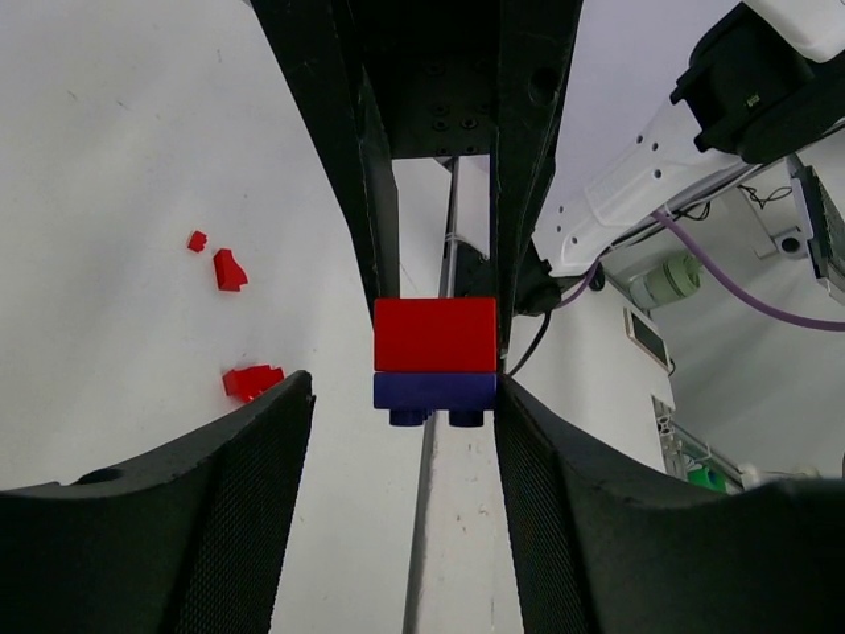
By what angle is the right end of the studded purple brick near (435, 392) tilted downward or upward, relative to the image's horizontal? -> 1 deg up
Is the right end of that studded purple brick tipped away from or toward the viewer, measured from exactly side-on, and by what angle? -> 3 deg toward
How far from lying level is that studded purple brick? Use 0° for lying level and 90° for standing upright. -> 46 deg
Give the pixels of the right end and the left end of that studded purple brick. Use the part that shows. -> (497, 392) and (374, 393)
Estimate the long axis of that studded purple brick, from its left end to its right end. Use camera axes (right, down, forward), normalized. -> (1.00, -0.02, -0.08)
